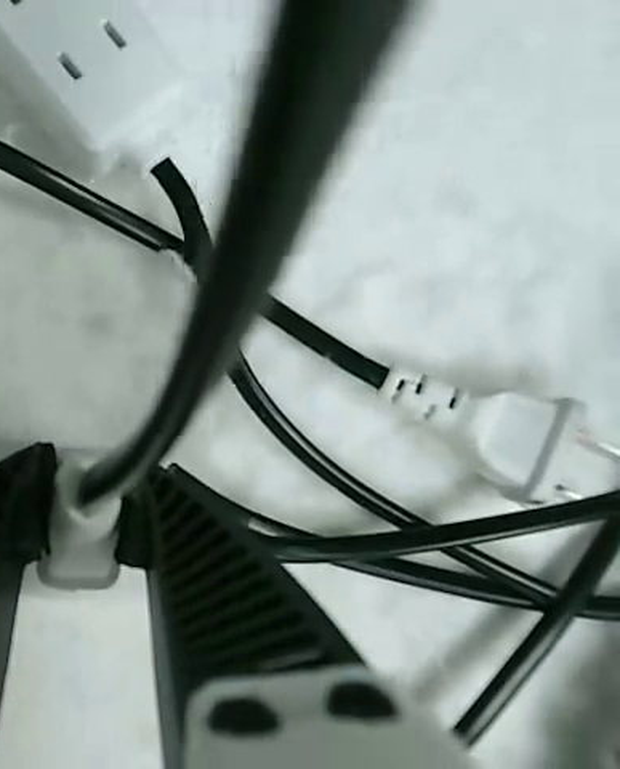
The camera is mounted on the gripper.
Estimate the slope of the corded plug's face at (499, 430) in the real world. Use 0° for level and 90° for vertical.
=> 12°
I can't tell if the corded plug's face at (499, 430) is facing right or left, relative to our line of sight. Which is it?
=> right
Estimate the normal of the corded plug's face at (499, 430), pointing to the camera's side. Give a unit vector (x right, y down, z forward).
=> (0.09, -0.02, -1.00)
